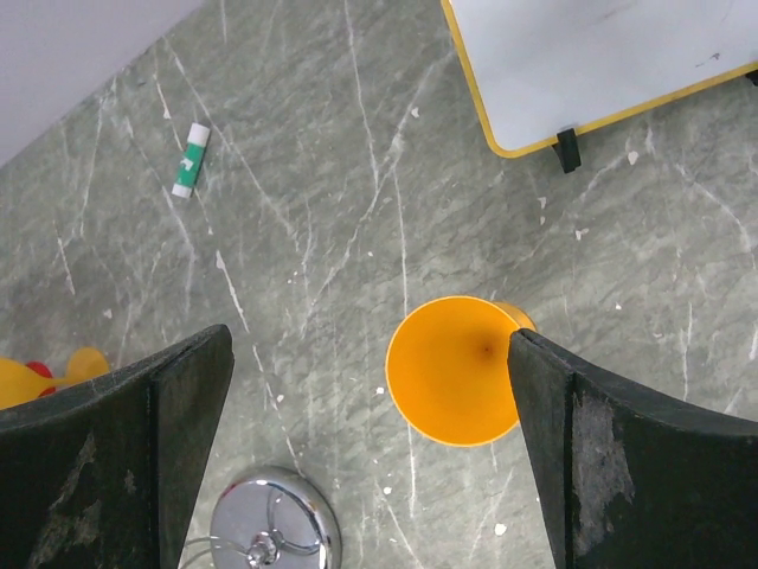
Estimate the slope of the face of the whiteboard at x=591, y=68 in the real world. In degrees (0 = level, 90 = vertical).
33°

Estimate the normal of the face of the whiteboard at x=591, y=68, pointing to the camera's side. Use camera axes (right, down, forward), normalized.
(-0.14, 0.51, -0.85)

